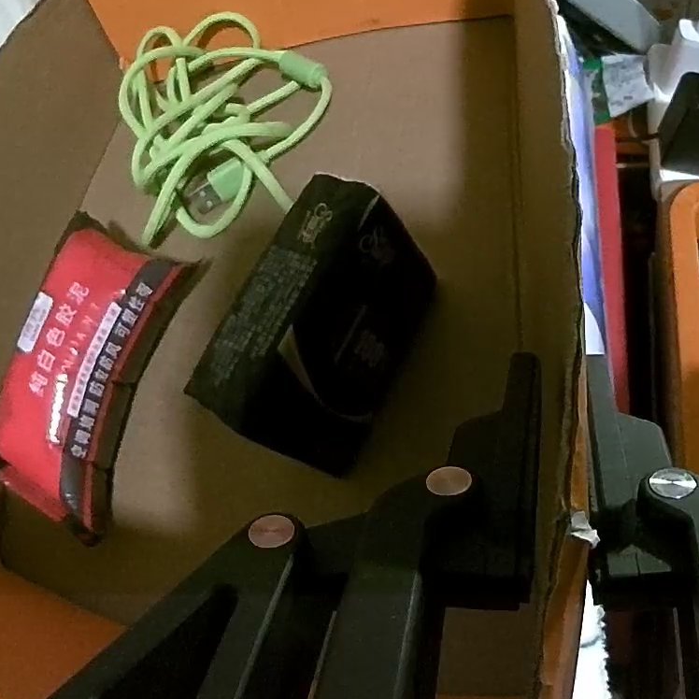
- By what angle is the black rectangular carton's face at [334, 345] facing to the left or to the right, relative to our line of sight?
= 49° to the right
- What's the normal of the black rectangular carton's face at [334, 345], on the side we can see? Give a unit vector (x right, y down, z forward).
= (0.73, 0.31, -0.61)
